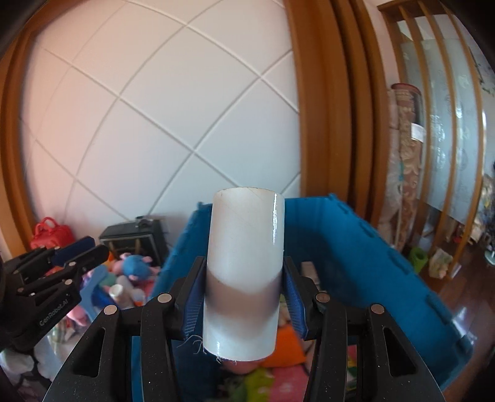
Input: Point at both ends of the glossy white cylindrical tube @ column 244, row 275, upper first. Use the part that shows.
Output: column 251, row 187 and column 236, row 360
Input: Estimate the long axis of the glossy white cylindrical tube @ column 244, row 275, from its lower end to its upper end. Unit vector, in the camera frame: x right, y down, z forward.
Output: x=0.08, y=-0.95, z=0.30
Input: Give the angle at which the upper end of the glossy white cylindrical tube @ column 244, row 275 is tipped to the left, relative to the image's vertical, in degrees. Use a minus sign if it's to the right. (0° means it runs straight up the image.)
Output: -5
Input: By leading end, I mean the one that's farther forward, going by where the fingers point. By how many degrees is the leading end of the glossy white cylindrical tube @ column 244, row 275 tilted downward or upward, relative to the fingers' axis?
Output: up by 61 deg
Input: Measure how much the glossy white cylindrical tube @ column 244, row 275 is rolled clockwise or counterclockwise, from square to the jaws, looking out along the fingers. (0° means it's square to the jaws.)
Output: CW by 5 deg
